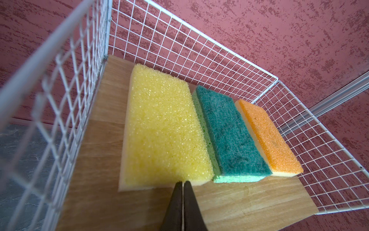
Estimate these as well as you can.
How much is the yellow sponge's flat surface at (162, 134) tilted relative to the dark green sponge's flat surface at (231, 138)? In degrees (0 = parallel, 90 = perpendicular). 3°
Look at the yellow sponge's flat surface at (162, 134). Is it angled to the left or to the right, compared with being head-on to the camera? right
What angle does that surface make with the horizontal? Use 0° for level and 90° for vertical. 3°
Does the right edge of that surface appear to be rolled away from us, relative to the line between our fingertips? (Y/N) Y
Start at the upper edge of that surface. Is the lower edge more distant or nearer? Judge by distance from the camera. nearer
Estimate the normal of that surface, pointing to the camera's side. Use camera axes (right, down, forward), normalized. (0.46, -0.58, -0.67)
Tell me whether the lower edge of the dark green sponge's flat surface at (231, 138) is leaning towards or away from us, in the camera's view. towards
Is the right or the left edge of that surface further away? right
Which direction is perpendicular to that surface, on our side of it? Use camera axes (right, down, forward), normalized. (0.45, -0.63, -0.63)
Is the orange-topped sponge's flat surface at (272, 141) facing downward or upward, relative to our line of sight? up
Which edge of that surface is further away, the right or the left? right
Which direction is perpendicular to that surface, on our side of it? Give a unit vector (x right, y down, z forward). (0.48, -0.61, -0.64)
